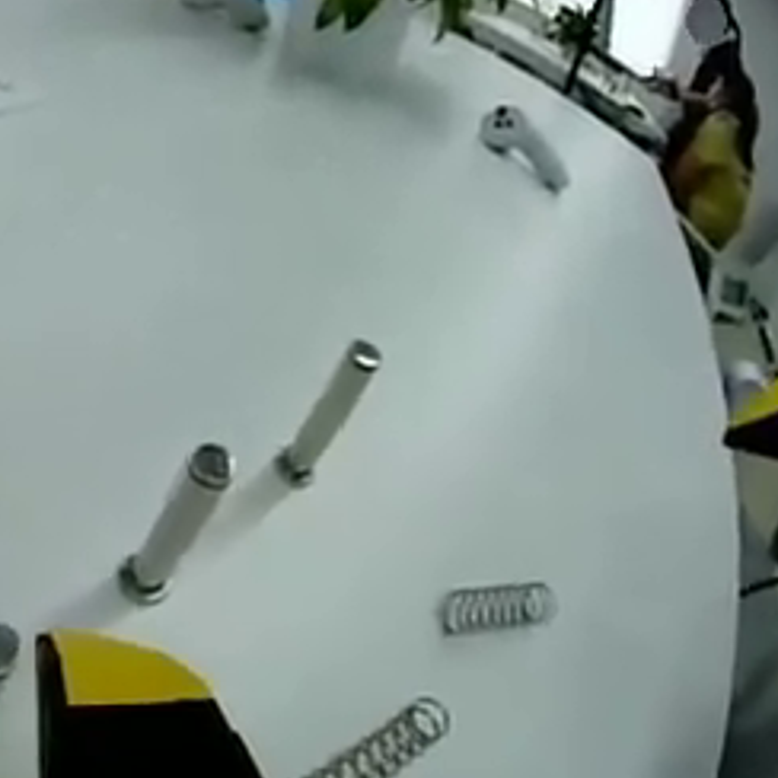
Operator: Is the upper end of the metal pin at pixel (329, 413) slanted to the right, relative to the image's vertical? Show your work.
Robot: Ends: upper (371, 344); lower (284, 480)
Result: yep
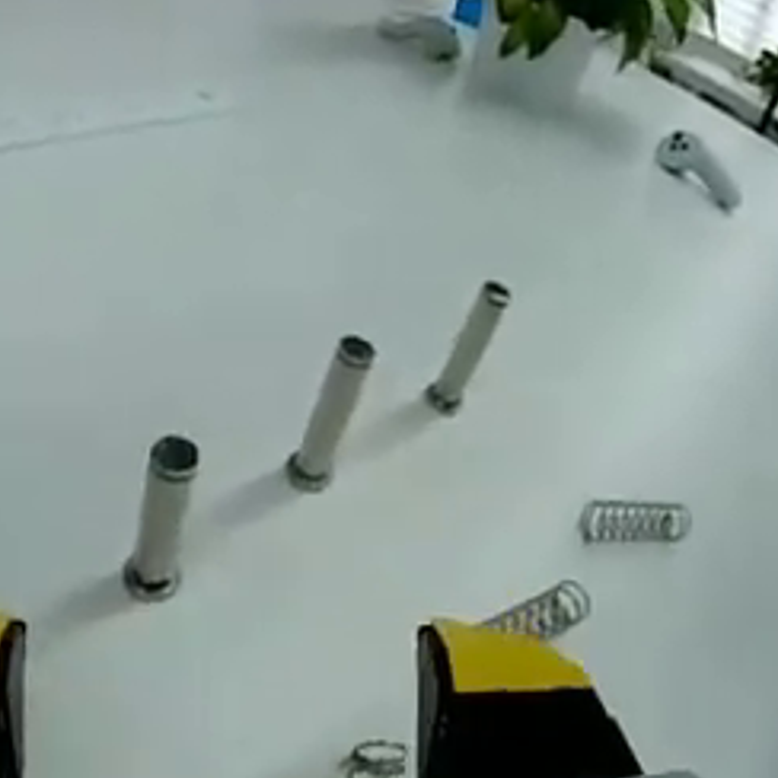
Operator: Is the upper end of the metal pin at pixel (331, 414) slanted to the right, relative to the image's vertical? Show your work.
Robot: Ends: upper (359, 337); lower (302, 491)
Result: yep
